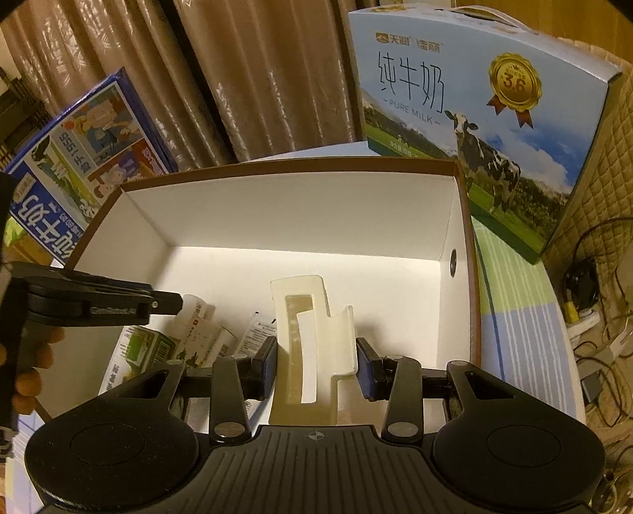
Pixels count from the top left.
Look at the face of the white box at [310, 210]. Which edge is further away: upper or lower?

Lower

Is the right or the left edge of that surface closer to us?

Right

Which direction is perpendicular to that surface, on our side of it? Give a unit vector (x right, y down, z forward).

x=-0.22, y=0.81, z=-0.54

